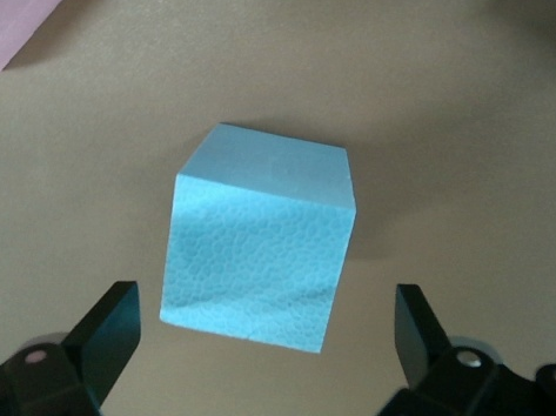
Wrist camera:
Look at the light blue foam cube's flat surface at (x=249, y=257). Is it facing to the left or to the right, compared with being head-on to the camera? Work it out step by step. Normal (right, down, forward): x=-0.07, y=0.43, z=-0.90
Result: Left.
